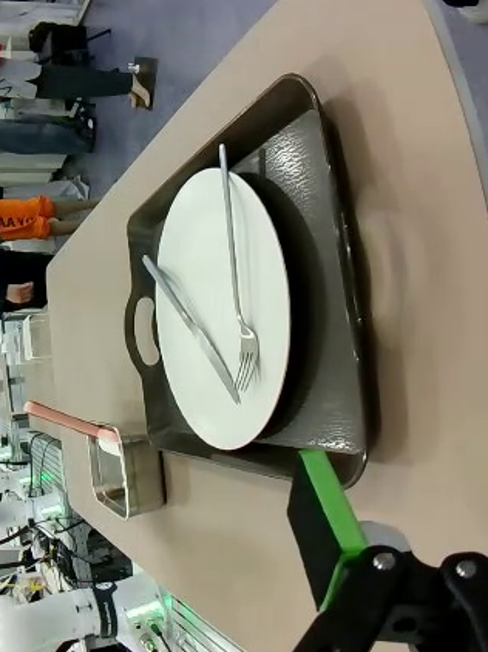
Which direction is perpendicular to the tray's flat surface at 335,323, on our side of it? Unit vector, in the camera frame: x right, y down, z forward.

(-0.81, 0.06, -0.58)

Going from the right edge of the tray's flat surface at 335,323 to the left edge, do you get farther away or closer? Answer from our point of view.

farther away

